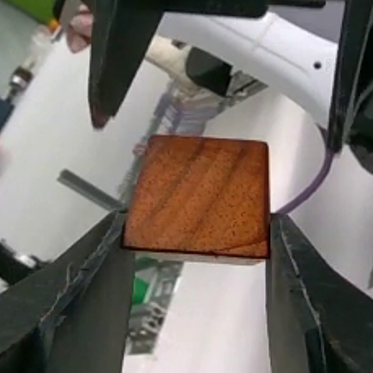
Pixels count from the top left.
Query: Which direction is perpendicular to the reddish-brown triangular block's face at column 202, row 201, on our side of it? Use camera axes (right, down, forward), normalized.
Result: [-0.03, -0.79, -0.62]
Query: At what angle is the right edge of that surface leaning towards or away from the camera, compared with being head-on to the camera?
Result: Towards the camera by 2 deg.
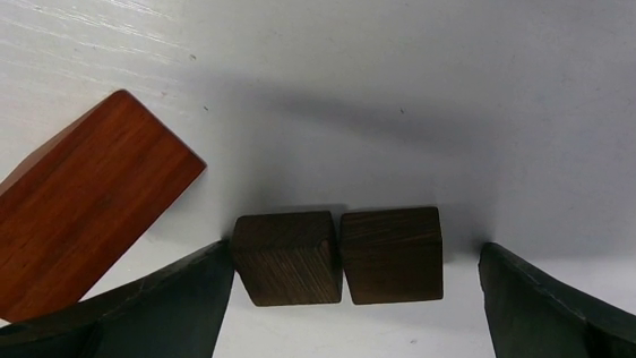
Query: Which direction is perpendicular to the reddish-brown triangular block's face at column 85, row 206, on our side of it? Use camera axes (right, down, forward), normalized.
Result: [0.43, 0.10, -0.90]
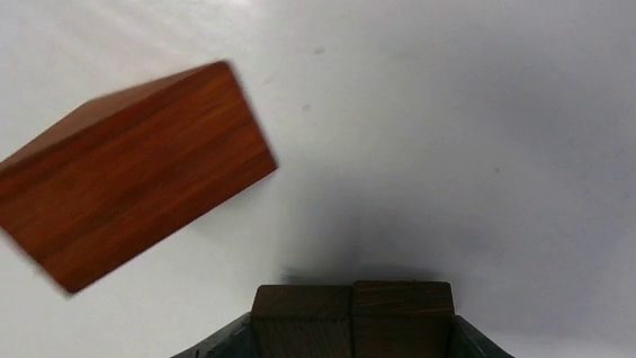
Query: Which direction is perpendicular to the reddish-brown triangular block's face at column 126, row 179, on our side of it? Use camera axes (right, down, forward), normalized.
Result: [0.49, 0.16, -0.86]
